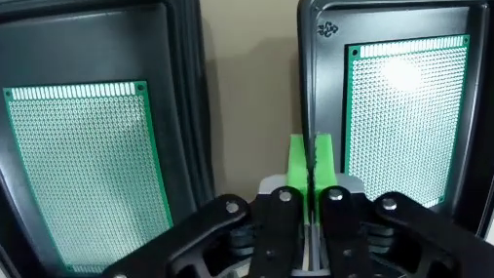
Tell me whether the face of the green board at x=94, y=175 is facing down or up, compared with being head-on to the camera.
Down.
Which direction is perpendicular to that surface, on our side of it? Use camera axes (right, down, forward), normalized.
(0.18, 0.42, -0.89)
